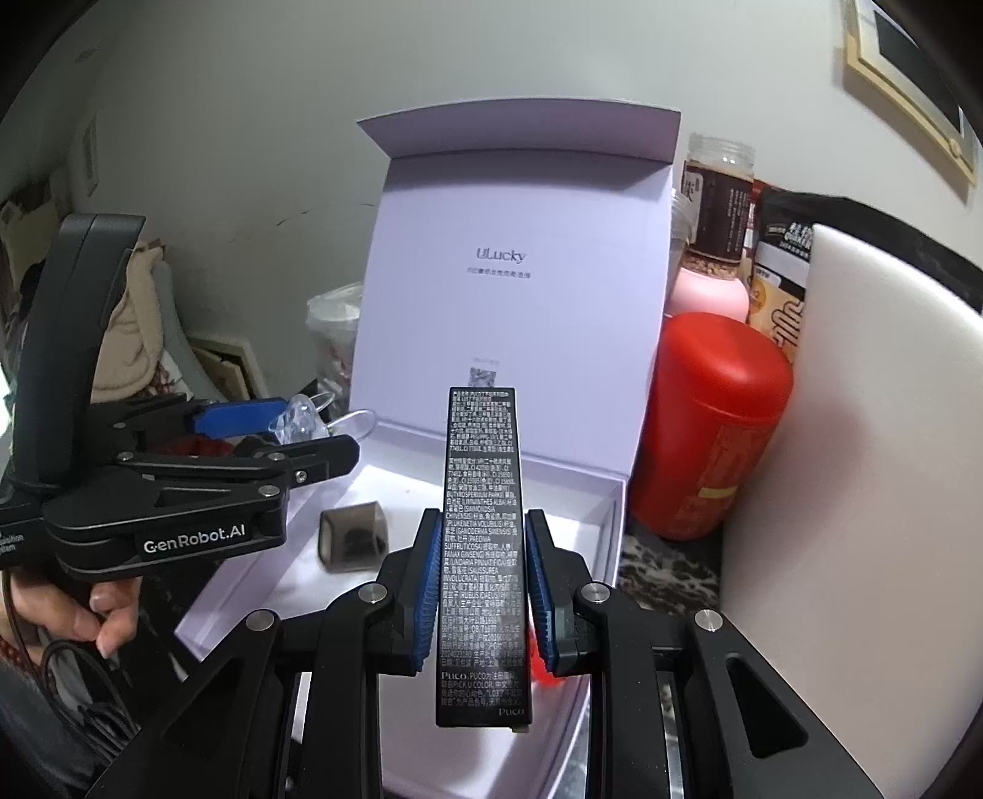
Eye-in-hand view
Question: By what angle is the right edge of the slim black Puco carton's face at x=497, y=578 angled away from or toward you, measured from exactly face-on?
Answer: 0 deg

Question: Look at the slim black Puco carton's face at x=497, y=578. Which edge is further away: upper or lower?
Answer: the upper edge

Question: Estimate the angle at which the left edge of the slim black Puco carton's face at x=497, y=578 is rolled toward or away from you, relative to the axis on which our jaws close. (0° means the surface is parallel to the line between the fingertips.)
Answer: 2 deg away from me

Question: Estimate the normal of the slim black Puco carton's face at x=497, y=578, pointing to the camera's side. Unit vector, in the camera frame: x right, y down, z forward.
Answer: x=-0.02, y=-0.67, z=-0.75

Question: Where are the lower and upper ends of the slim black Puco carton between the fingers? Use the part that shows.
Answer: x=482, y=728 and x=485, y=387

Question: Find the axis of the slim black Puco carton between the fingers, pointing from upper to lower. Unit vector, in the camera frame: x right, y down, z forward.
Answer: x=0.00, y=0.74, z=-0.67

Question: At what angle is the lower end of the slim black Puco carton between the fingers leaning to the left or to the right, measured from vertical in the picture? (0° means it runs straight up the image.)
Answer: 1 deg to the left

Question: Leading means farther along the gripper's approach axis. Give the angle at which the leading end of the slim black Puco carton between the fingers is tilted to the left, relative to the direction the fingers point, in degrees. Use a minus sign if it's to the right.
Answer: -1

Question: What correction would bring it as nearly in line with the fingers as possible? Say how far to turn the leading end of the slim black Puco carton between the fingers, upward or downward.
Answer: turn it 36 deg downward

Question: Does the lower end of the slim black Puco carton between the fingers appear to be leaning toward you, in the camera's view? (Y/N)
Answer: Y

